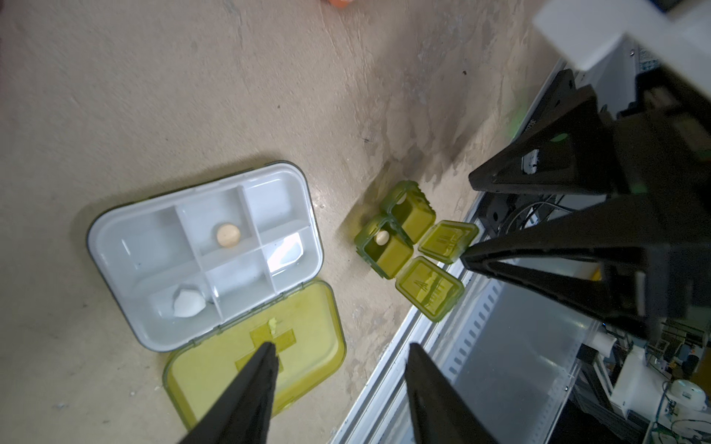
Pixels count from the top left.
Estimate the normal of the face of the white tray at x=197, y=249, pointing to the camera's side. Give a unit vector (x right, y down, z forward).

(0.51, 0.24, -0.83)

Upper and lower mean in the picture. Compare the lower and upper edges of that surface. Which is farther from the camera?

lower

